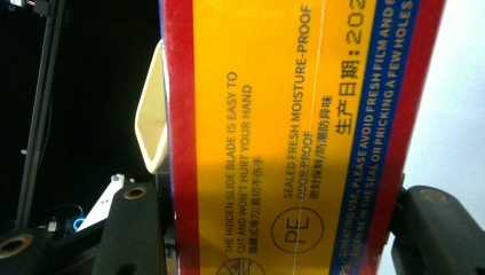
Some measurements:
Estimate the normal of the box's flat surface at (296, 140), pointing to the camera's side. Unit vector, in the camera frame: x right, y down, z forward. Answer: x=-0.01, y=0.33, z=-0.95
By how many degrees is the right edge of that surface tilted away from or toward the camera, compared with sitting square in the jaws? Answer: 1° toward
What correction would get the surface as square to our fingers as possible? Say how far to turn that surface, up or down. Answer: turn it 1° up
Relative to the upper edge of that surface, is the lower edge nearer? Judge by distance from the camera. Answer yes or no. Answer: no
